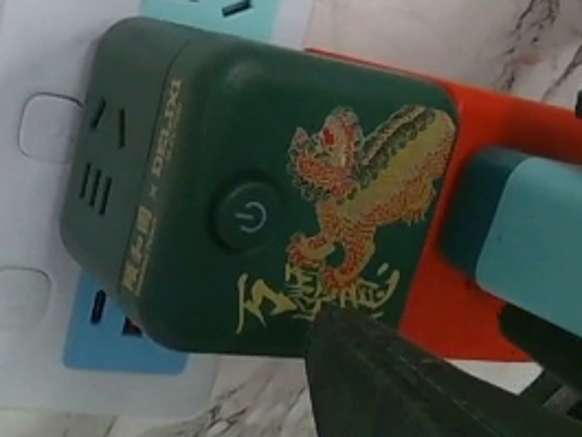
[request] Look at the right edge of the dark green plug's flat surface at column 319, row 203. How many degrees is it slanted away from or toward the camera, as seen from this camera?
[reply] Away from the camera by 33 deg.
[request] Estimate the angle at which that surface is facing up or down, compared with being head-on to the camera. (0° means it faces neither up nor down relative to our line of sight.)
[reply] Down by 18 deg.
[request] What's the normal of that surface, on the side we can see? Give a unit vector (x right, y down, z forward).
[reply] x=0.50, y=0.28, z=-0.82
